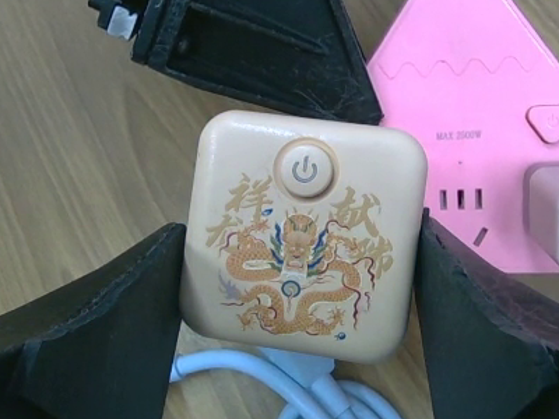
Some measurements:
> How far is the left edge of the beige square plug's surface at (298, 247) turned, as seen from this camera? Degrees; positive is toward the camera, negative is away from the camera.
-5
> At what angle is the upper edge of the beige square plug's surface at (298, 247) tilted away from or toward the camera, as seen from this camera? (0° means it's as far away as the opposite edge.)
toward by 7°
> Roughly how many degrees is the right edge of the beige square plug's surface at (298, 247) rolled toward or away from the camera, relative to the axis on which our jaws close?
toward by 3°
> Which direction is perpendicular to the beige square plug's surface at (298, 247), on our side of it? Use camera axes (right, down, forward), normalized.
(-0.13, 0.05, -0.99)
